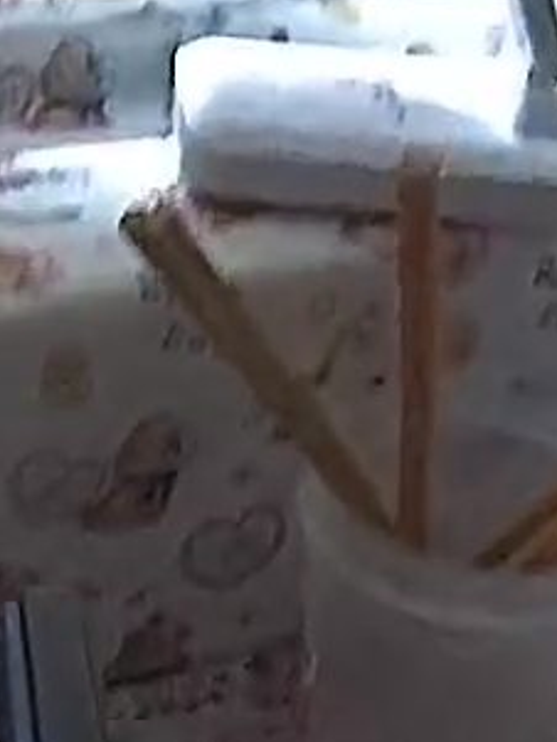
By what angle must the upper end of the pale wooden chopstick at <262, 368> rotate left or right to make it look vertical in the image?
Turn it right by 38°.
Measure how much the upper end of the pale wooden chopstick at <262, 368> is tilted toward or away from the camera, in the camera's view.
Toward by 42°.
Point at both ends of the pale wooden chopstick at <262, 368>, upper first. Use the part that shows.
<135, 204> and <387, 533>
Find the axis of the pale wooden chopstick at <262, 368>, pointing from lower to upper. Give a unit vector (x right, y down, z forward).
[-0.45, -0.59, -0.67]
